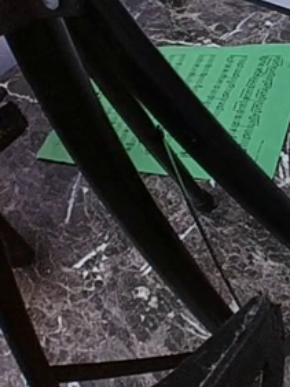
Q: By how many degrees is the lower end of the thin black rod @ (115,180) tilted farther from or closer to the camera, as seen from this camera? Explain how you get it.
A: Ends: lower (222,323); upper (31,22)
Axis, upper to lower (right, down, forward): x=0.53, y=0.79, z=0.31
Result: Farther by 17°
